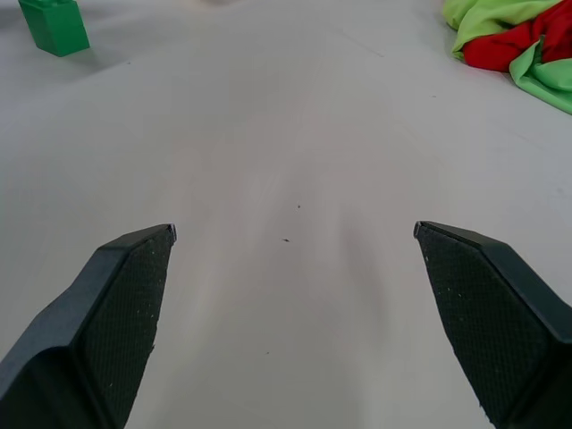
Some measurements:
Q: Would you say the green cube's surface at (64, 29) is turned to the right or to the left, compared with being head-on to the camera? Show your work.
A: Normal (right, down, forward): (0.83, 0.53, -0.15)
Result: right
